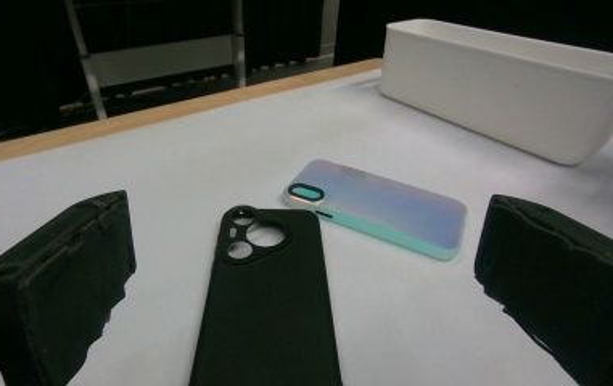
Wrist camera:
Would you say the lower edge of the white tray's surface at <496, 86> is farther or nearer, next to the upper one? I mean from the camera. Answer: farther
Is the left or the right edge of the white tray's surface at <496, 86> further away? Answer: left
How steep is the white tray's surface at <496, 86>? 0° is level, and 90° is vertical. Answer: 87°
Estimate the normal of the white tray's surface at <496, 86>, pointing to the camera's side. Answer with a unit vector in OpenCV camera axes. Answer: x=-0.76, y=0.38, z=-0.52
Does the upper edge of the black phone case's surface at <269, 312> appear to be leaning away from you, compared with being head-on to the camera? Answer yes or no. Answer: yes
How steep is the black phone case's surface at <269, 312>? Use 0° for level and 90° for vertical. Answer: 0°
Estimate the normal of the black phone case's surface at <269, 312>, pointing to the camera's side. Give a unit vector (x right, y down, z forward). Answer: x=0.07, y=-0.80, z=-0.59
